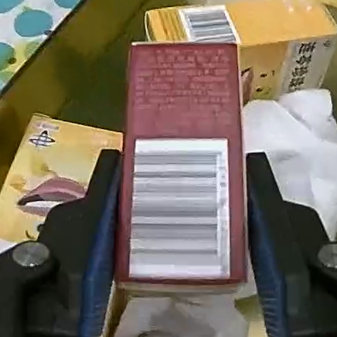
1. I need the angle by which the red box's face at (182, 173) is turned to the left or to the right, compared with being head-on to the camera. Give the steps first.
Normal (right, down, forward): x=-0.08, y=-0.36, z=-0.93
Result: 4 degrees left
